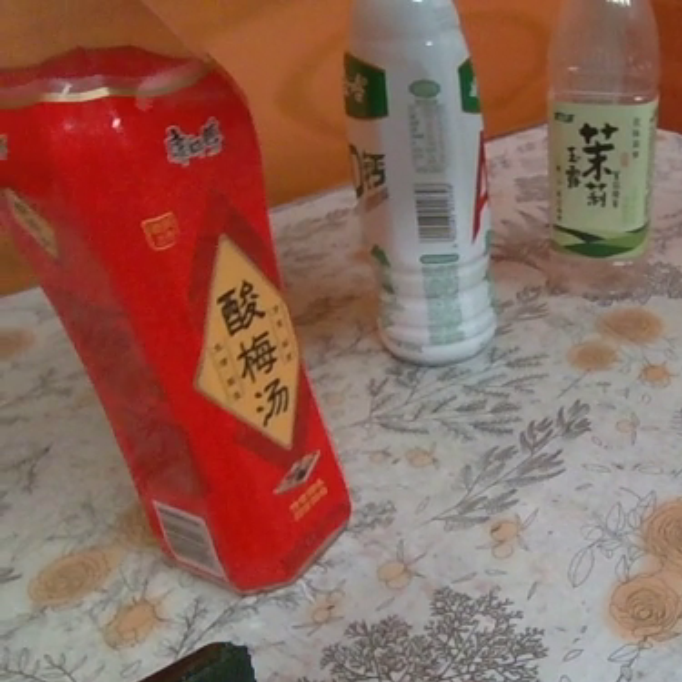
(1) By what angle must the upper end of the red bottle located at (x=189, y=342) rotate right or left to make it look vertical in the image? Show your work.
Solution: Ends: upper (x=78, y=49); lower (x=280, y=584)
Result: Turn it 21 deg right.
